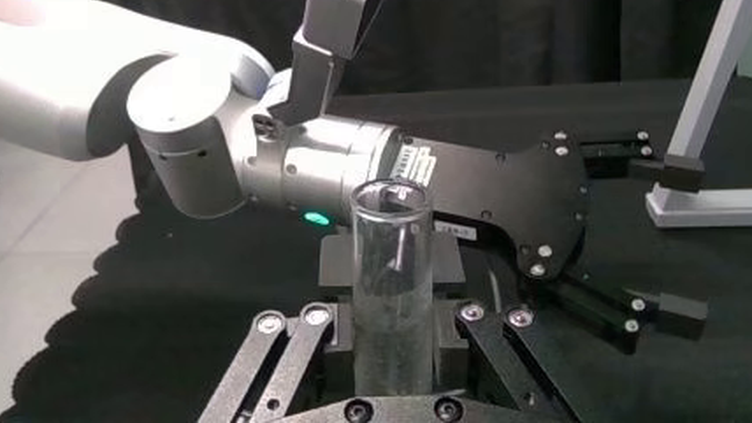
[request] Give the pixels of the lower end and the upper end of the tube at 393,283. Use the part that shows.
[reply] 392,397 and 394,180
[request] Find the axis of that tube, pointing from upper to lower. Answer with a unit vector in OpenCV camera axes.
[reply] [-0.01, 0.95, 0.30]
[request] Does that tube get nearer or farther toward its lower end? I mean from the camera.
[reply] Farther
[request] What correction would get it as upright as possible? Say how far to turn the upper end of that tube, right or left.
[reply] Turn it left by 7 degrees
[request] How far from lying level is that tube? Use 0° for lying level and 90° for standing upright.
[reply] 73 degrees
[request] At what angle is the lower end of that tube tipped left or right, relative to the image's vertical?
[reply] 0 degrees
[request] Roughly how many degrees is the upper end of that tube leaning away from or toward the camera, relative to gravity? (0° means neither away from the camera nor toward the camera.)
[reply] Away from the camera by 16 degrees
